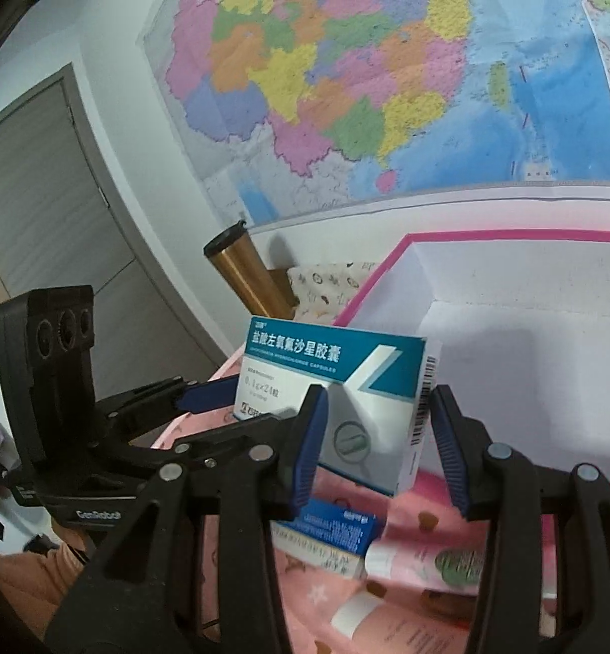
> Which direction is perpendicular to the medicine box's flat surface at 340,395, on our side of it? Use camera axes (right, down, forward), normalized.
x=-0.69, y=-0.24, z=-0.68
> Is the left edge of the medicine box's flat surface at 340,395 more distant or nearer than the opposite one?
More distant
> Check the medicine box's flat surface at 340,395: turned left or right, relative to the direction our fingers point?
Left
